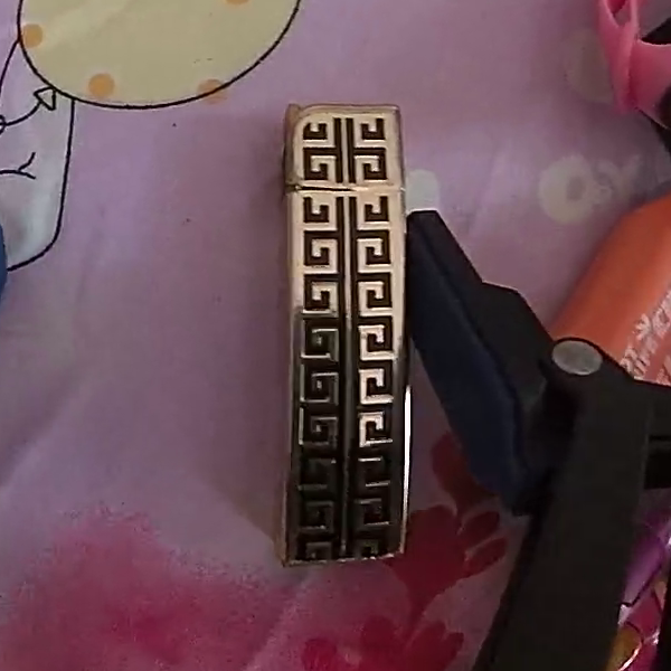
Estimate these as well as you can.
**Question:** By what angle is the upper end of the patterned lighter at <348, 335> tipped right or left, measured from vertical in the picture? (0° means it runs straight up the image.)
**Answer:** 0°.

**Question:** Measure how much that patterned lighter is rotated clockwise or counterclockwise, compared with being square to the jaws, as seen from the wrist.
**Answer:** 2° clockwise.

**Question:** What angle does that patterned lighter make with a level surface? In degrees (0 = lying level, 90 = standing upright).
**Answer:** 0°.

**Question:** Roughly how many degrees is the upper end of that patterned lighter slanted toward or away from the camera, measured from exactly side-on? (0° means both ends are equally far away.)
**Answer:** 1° away.

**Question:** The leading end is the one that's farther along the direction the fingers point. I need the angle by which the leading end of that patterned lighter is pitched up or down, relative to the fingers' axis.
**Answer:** 50° up.

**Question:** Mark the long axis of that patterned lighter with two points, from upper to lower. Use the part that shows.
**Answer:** <340, 103> and <344, 564>

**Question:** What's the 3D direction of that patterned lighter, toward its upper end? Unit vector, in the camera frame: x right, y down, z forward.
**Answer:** (-0.02, -1.00, 0.01)

